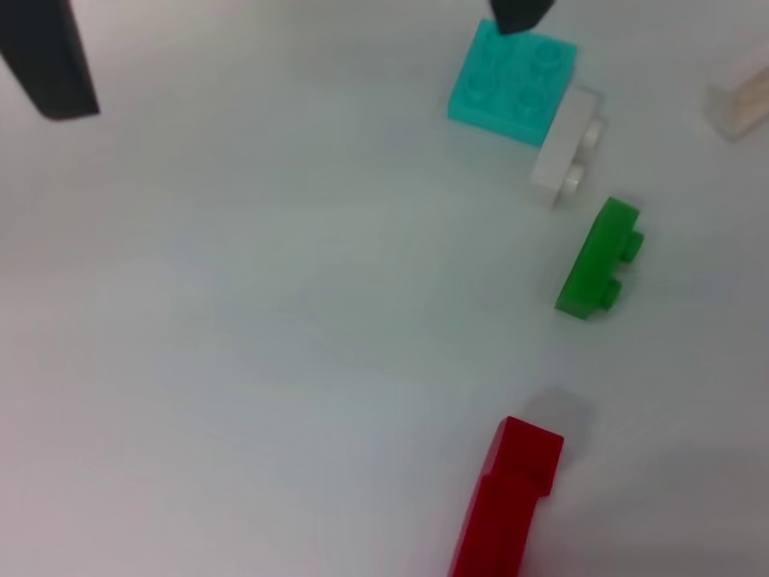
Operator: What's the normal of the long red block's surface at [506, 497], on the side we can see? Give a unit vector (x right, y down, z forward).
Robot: (-0.02, -0.25, -0.97)
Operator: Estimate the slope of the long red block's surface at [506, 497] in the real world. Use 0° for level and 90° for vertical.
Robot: 3°
